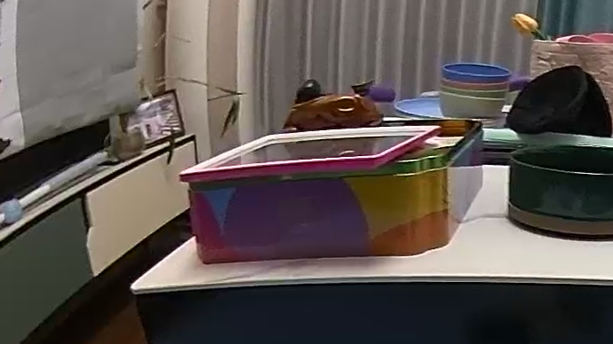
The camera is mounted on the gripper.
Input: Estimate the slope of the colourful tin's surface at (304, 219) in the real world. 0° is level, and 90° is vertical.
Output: 89°
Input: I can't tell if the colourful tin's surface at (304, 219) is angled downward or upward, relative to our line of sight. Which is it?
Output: downward
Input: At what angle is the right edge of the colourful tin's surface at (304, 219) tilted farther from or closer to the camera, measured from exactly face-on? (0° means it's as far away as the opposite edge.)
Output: 26° closer to the camera
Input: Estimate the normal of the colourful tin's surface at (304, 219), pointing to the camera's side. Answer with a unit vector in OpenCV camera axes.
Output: (-0.42, 0.26, -0.87)
